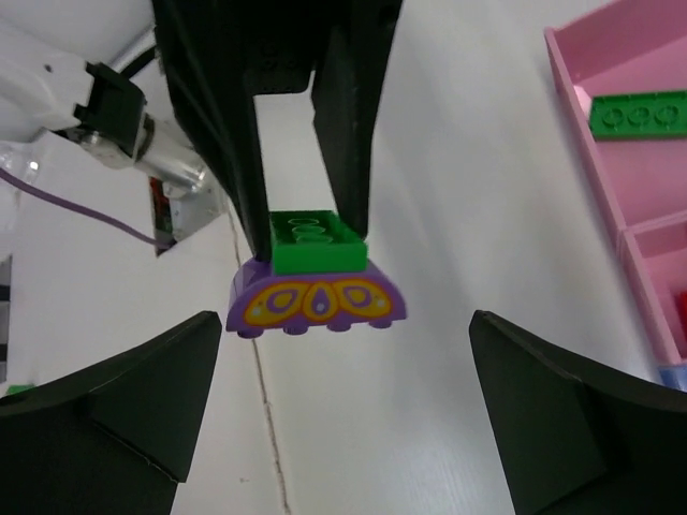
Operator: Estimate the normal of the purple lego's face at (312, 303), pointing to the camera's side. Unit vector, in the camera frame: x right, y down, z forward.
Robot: x=0.19, y=0.32, z=-0.93
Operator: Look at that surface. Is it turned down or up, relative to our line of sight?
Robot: down
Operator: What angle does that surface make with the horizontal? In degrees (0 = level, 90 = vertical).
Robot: 53 deg
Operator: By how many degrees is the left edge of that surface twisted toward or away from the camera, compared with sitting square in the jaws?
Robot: toward by 11 deg
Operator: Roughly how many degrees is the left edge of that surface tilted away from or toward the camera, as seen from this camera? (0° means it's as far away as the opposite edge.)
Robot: toward by 8 deg
